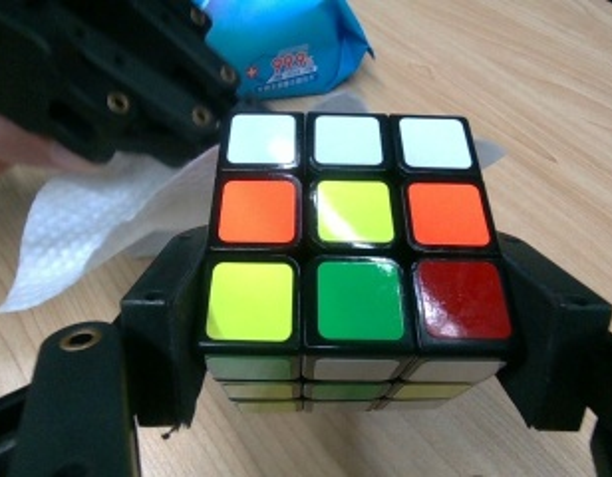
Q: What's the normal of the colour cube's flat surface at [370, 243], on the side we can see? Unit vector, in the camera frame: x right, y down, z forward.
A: (0.13, -0.36, -0.92)
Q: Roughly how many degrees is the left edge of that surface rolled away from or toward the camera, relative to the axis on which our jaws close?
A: toward by 6 deg
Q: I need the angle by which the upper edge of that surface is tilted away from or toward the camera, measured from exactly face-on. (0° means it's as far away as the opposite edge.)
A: away by 21 deg
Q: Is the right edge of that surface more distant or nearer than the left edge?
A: more distant
